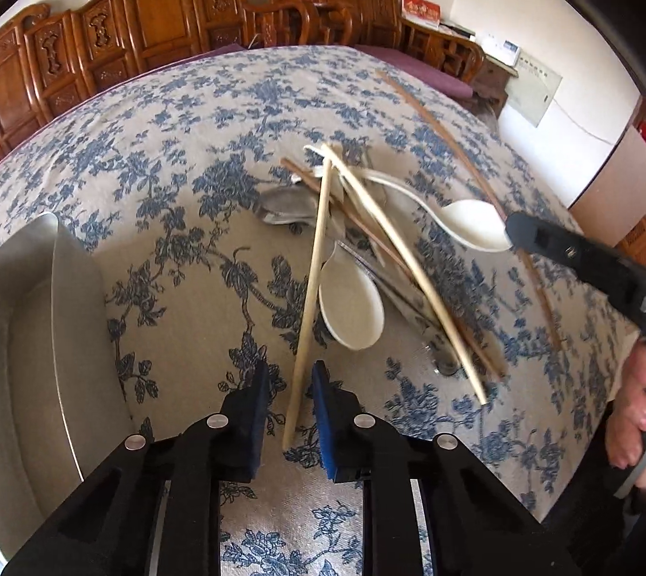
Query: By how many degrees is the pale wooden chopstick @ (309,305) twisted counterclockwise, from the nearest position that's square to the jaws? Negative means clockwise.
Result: -11
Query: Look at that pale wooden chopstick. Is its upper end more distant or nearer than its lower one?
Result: More distant
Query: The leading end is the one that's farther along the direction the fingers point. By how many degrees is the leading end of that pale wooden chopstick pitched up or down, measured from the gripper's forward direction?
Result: Up by 57 degrees
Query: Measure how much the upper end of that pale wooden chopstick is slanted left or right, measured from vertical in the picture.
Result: Right by 8 degrees
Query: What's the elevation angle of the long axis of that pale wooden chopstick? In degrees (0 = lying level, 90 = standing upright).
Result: 7 degrees
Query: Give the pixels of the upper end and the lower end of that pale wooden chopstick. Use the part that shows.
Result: (329,159) and (286,451)
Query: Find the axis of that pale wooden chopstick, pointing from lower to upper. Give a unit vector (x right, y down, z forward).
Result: [0.12, -0.92, 0.37]
